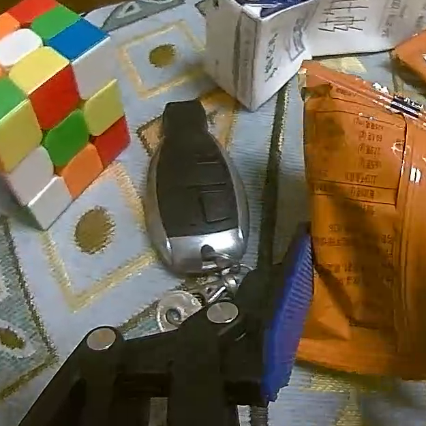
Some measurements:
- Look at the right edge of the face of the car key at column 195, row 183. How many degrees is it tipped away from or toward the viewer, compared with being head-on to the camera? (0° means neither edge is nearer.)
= Toward the viewer by 4 degrees.
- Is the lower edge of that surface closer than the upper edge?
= Yep.
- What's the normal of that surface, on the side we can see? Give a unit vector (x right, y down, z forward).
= [-0.03, -0.53, -0.84]
